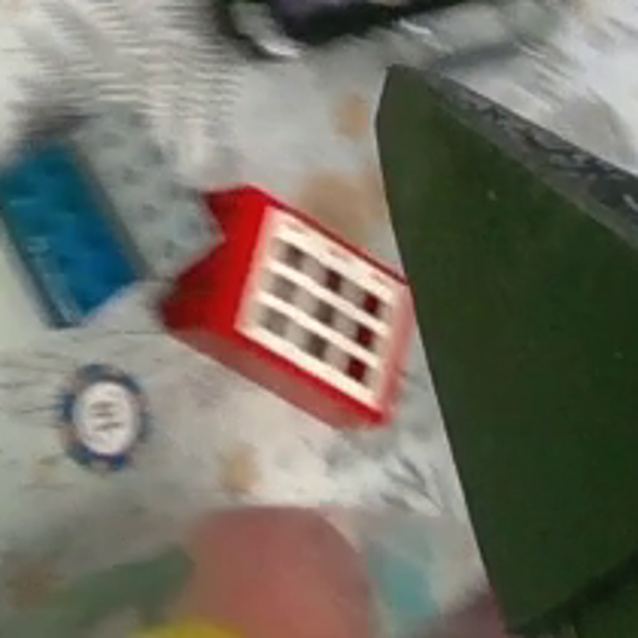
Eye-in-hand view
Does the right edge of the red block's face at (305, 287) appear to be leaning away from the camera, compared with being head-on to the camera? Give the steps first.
Normal (right, down, forward): x=0.65, y=-0.06, z=-0.76
Result: Yes.

